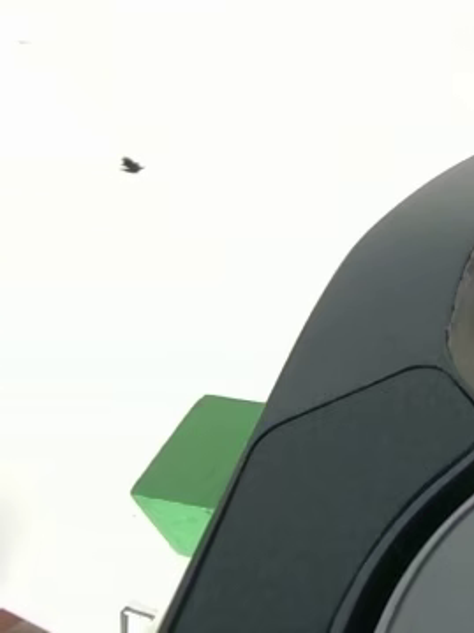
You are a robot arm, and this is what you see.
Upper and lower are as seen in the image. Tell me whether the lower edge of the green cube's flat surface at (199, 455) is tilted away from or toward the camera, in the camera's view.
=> Toward
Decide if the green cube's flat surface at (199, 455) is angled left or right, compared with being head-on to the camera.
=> Left
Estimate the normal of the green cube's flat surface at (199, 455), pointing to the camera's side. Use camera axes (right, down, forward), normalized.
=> (-0.34, -0.72, -0.60)
